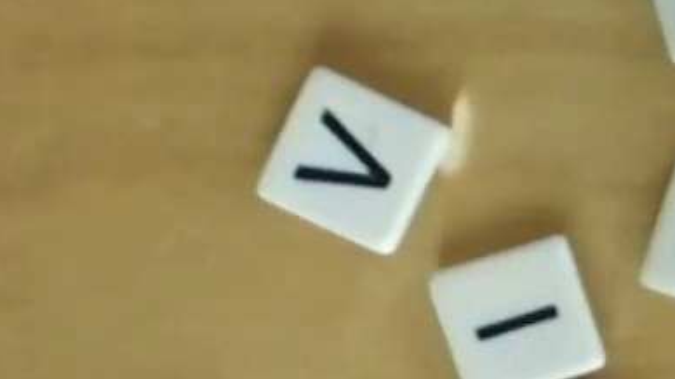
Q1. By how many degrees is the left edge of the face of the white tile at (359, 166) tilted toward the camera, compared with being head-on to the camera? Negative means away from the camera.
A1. -18

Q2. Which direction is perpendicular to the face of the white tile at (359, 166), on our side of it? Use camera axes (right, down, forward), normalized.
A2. x=-0.33, y=0.05, z=-0.94

